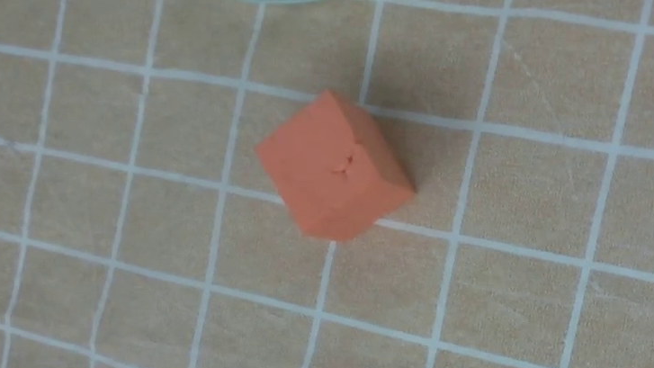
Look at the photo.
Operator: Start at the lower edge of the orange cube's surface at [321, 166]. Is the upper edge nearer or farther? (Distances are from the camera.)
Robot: farther
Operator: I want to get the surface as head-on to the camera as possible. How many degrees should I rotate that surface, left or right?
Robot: turn it right by 25°
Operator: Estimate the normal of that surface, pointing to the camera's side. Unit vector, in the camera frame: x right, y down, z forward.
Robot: (-0.42, -0.11, -0.90)
